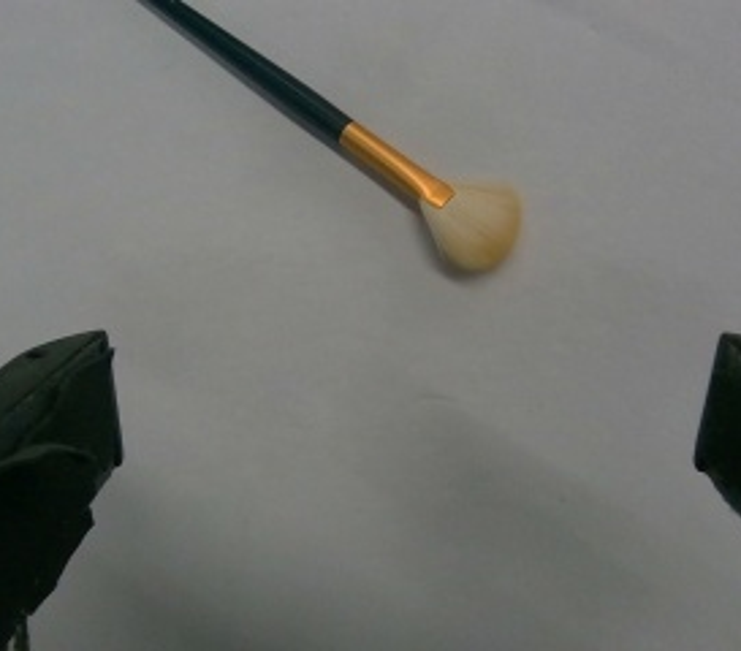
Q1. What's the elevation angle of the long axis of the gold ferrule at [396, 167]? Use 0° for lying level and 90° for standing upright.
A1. 0 degrees

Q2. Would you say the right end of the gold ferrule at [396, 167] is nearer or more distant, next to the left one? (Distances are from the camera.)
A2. Nearer

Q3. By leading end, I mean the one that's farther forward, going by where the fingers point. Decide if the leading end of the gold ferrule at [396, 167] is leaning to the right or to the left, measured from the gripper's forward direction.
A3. To the left

